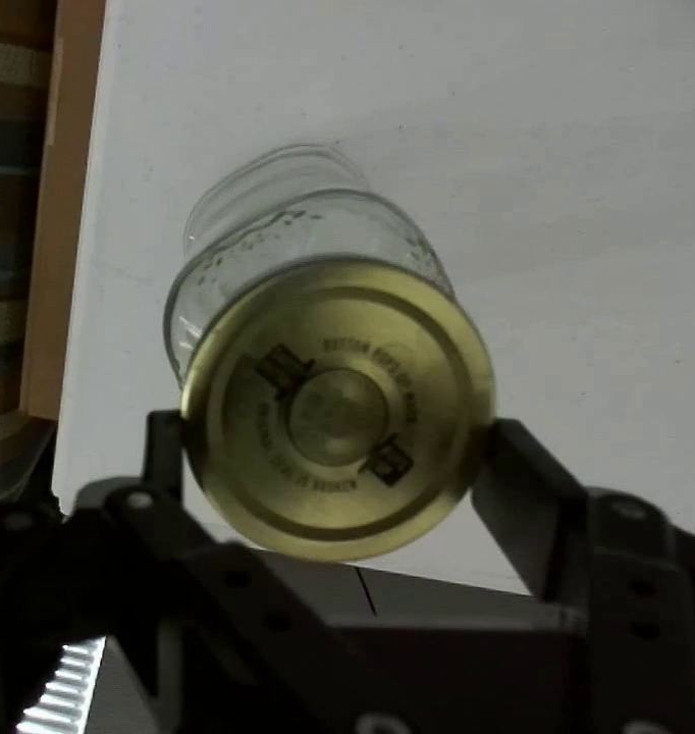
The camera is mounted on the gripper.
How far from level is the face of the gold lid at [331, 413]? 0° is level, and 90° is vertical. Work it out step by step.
Normal (right, down, forward): [0.15, 0.13, -0.98]
Up: [0.13, 0.41, -0.90]
Result: 17°

